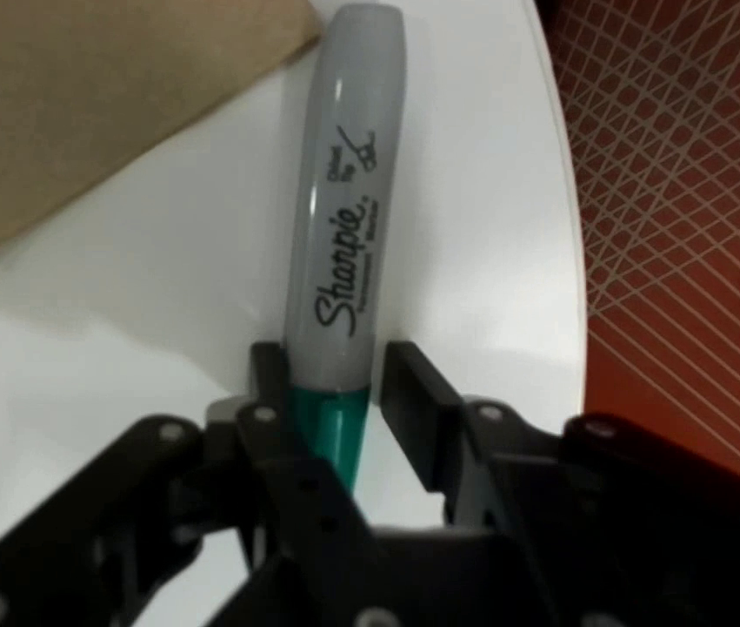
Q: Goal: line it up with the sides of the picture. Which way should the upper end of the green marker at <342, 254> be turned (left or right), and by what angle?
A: Turn it left by 5 degrees.
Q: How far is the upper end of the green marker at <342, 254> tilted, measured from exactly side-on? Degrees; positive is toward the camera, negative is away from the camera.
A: 12
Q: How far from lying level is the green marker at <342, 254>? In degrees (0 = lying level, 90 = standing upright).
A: 5 degrees.
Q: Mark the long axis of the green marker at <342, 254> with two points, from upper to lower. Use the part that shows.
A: <365, 4> and <320, 484>
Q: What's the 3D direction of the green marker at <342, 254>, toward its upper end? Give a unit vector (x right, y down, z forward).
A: x=0.10, y=-0.96, z=-0.27
